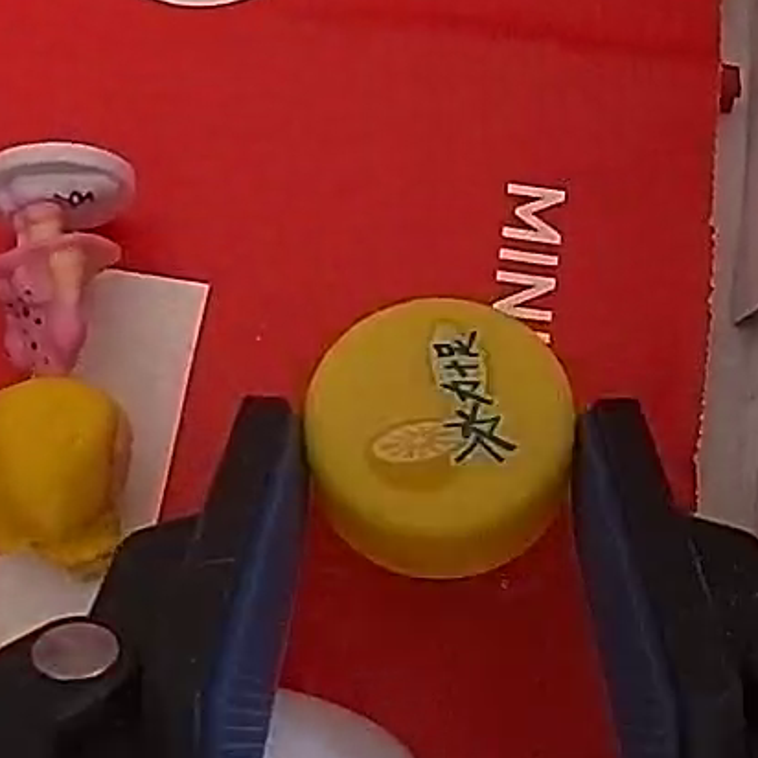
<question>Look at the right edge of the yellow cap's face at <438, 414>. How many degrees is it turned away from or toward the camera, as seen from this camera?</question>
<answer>Toward the camera by 1 degree.</answer>
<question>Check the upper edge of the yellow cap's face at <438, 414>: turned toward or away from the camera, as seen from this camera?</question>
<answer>Away from the camera.</answer>
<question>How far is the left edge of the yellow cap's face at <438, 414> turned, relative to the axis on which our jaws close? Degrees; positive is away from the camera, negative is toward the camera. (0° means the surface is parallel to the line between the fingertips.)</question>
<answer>1</answer>
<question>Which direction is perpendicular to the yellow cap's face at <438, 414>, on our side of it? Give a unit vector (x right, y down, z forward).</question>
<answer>[-0.05, -0.47, -0.88]</answer>
